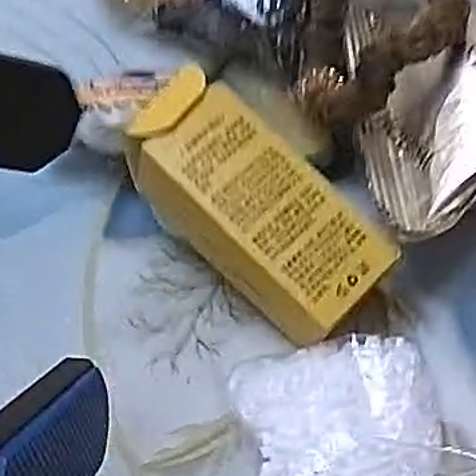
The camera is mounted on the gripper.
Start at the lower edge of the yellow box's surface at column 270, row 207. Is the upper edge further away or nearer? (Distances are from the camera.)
further away
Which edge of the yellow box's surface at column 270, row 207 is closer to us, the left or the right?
left
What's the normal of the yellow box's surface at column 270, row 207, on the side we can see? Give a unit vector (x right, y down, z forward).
[0.11, -0.27, -0.96]
